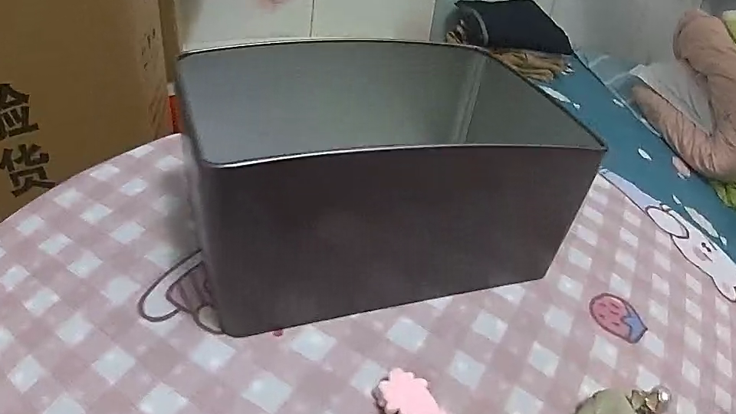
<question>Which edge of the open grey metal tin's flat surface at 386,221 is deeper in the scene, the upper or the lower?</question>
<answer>The lower edge.</answer>
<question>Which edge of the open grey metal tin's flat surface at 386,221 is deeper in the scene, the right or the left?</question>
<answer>The right edge.</answer>
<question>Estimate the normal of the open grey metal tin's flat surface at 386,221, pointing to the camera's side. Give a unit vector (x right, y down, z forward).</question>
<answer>[0.37, 0.61, -0.71]</answer>
